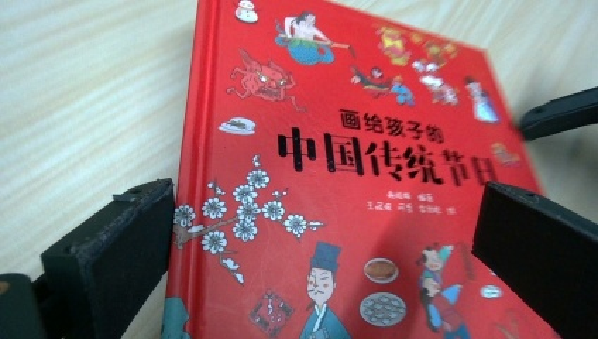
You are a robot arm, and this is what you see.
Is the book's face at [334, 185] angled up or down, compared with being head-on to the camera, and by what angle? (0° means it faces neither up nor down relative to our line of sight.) up by 23 degrees
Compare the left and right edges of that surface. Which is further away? right
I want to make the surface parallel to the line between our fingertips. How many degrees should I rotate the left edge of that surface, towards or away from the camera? turn it away from the camera by 19 degrees
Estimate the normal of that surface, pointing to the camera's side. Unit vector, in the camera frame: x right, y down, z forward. (0.33, -0.40, -0.86)
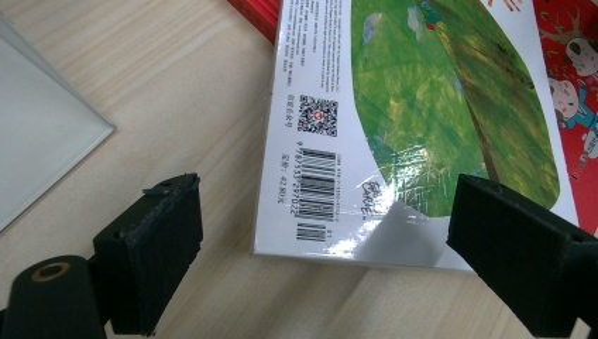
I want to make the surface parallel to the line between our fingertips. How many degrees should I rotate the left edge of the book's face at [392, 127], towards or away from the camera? turn it away from the camera by 12 degrees
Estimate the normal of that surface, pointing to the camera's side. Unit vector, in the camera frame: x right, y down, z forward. (0.21, -0.28, -0.94)
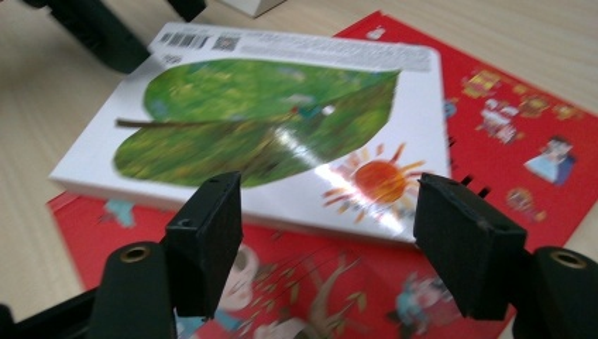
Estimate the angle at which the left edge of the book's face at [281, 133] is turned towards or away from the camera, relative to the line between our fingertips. away by 3 degrees
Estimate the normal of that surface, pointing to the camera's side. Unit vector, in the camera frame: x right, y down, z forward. (-0.04, -0.53, -0.85)
